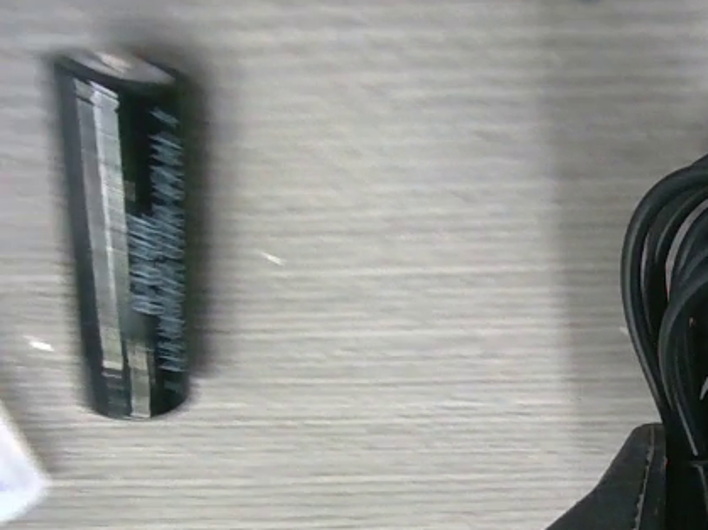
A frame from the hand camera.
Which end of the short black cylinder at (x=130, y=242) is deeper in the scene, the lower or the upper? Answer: the lower end
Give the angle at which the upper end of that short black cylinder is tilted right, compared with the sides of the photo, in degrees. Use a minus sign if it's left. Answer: -4
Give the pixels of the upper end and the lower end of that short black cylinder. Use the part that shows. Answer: (x=116, y=52) and (x=142, y=418)
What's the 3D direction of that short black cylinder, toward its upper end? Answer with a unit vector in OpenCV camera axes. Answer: x=0.10, y=-0.91, z=-0.40
